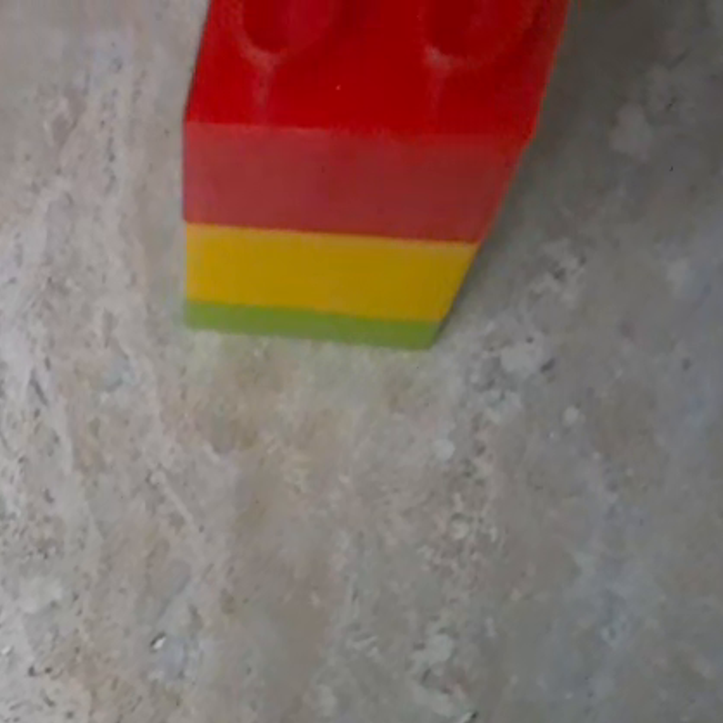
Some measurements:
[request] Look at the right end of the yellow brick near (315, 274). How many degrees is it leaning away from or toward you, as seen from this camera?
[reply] 2° away from me.
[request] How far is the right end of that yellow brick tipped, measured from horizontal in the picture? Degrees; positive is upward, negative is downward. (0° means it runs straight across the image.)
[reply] -6
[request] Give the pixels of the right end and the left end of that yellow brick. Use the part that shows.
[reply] (462, 289) and (178, 259)
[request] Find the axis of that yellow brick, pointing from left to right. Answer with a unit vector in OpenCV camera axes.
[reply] [0.97, 0.22, 0.08]
